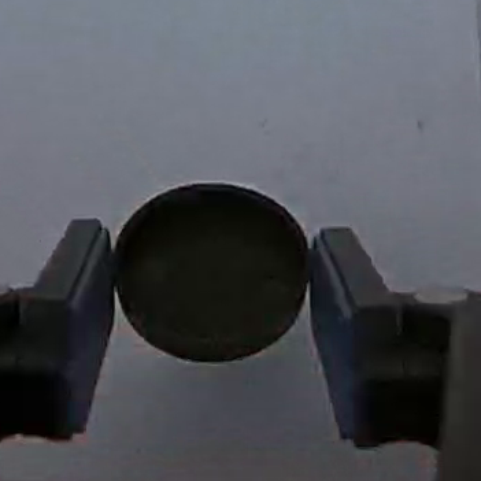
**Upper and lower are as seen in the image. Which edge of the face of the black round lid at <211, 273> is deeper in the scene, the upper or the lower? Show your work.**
Normal (right, down, forward): [-0.03, -0.22, -0.98]
Result: The upper edge

